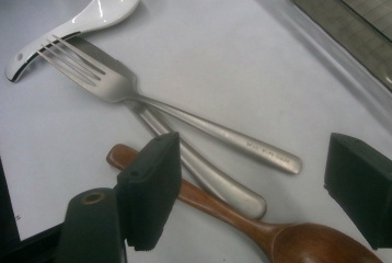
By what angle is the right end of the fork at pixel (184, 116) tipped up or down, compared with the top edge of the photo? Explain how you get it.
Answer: Ends: right (301, 167); left (36, 53)
Result: Down by 23 degrees.
